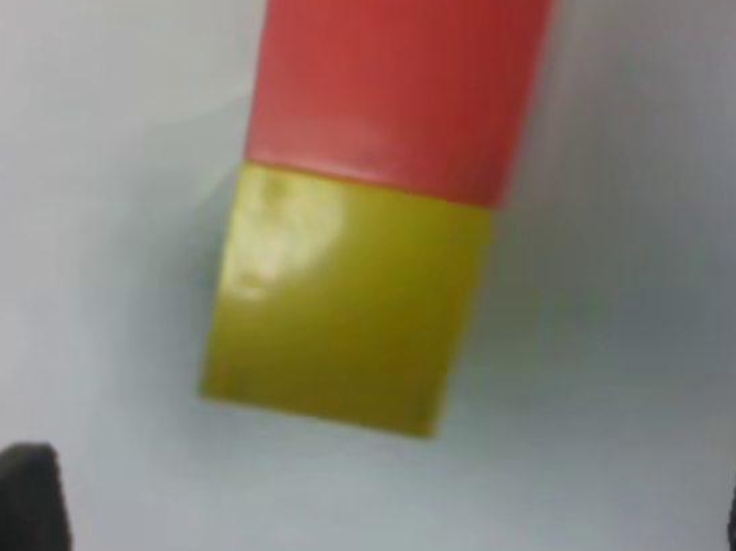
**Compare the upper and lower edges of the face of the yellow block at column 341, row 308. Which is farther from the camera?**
Lower.

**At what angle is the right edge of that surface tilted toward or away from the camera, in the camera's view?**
6 deg toward.

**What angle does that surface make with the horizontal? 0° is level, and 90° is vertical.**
4 deg.

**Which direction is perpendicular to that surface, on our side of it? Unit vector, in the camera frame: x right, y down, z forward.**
x=-0.07, y=0.14, z=-0.99

